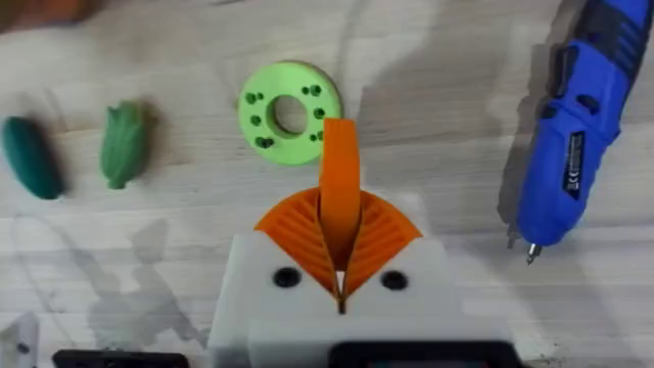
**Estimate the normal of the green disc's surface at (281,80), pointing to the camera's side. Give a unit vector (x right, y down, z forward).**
[-0.19, 0.36, -0.91]

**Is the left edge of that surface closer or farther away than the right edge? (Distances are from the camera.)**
farther away

